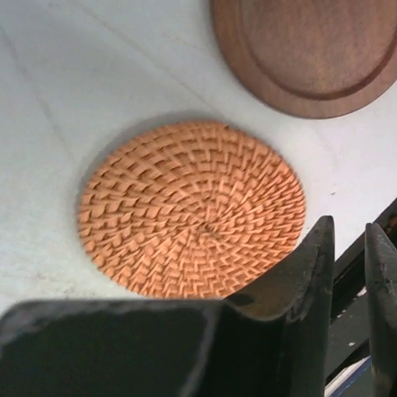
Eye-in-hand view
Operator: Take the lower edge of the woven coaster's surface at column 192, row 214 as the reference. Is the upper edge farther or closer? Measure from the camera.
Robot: Closer
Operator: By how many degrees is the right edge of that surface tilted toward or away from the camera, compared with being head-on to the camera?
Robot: 4° away
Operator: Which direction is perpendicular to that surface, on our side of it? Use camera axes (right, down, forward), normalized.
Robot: [0.07, 0.53, -0.85]
